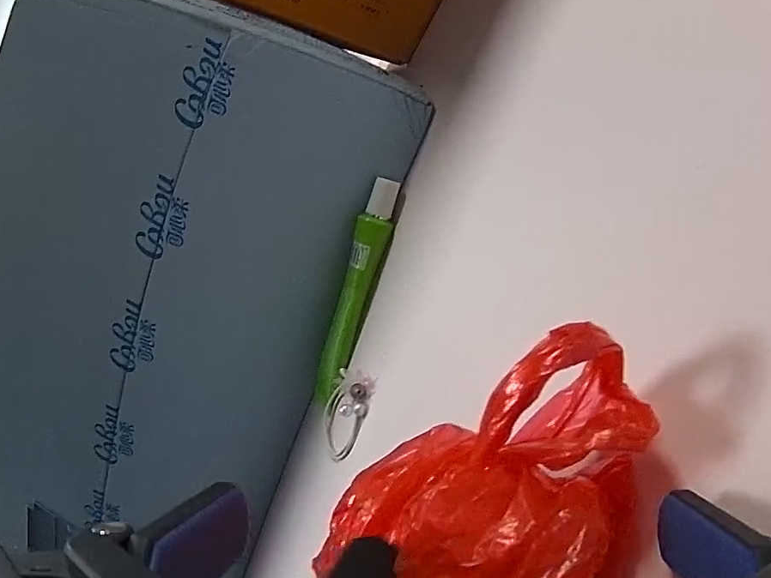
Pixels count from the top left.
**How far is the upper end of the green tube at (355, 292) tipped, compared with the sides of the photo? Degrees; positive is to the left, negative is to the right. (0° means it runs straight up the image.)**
-17

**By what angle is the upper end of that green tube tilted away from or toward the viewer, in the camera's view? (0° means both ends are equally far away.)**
12° toward the viewer

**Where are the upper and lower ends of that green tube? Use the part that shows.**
(390, 180) and (322, 405)

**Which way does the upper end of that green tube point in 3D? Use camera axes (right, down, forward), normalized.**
[0.30, -0.94, -0.18]

